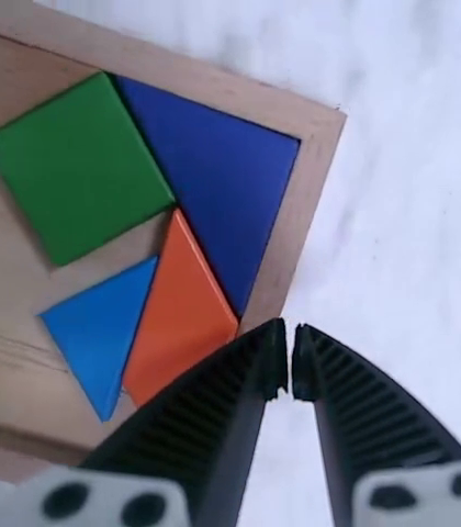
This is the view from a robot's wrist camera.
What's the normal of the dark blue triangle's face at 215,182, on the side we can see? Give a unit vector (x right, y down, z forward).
(-0.07, 0.15, -0.99)
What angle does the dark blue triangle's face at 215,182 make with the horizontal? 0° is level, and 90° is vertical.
1°
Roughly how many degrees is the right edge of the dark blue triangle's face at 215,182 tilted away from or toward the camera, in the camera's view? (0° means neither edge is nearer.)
toward the camera by 5°
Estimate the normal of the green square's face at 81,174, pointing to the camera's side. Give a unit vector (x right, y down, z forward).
(-0.09, 0.16, -0.98)
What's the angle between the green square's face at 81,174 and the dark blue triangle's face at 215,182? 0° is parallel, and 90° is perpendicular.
2°
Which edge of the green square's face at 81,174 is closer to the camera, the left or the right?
the right edge
